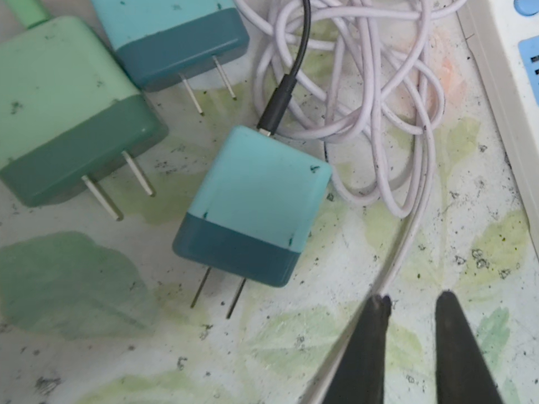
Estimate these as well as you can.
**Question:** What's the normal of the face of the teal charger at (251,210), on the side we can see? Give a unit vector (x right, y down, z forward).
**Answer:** [0.03, 0.07, -1.00]

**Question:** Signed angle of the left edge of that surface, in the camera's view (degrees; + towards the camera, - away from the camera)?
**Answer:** 0

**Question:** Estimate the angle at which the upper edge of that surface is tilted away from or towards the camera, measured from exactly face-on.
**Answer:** 5° towards the camera.

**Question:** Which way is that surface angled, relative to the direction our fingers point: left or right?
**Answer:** Right.

